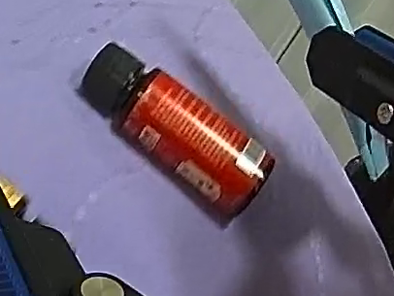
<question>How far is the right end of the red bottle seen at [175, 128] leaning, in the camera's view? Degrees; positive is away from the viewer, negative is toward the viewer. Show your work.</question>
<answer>Ends: right [255, 195]; left [92, 62]
Axis, left to right (right, down, forward): (0.79, 0.61, -0.07)
Result: -7</answer>
